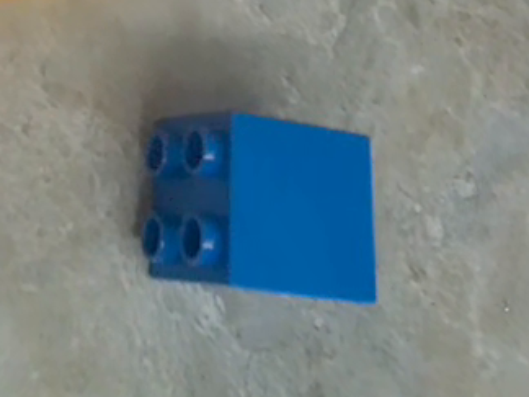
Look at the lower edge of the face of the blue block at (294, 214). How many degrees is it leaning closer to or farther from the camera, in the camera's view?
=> Closer by 2 degrees.
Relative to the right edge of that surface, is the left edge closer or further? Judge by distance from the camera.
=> Closer.
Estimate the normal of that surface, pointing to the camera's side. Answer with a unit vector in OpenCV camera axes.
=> [0.59, -0.03, -0.80]
